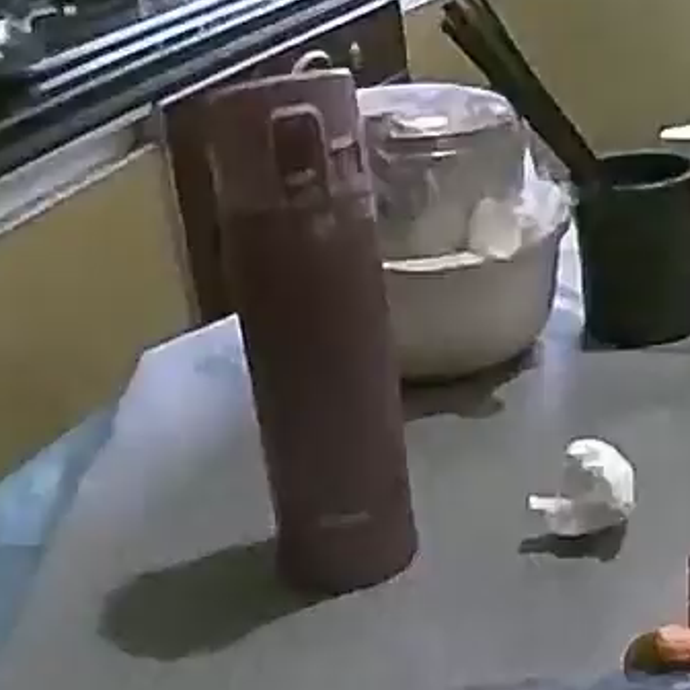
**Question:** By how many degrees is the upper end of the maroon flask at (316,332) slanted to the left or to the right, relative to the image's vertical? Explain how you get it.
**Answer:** Ends: upper (262,76); lower (367,590)
Result: left by 12 deg

